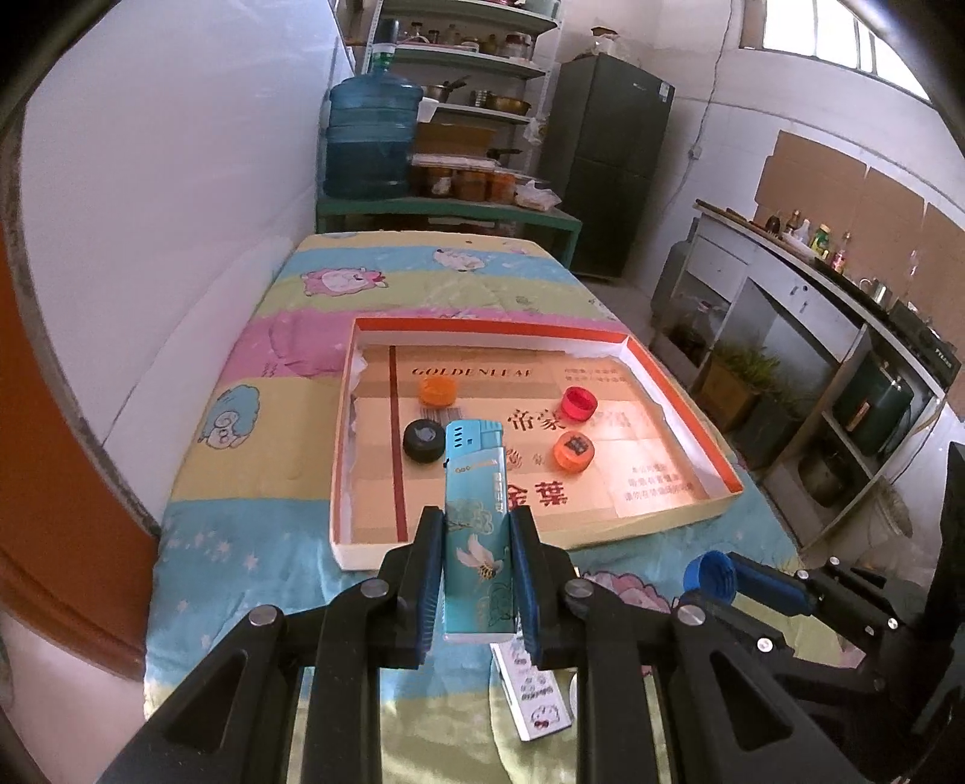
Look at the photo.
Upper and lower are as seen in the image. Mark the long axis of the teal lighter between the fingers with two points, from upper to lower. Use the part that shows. x=476, y=419 and x=479, y=643
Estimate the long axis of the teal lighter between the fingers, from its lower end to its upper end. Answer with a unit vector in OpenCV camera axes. (-0.02, -0.77, 0.64)
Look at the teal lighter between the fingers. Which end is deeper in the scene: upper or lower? The upper end
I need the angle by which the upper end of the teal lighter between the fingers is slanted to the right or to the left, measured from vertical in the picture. To the left by 1°
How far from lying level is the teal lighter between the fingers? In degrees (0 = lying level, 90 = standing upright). 11°
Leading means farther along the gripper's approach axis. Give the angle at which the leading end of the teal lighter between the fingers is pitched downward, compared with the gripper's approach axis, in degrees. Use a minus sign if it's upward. -39
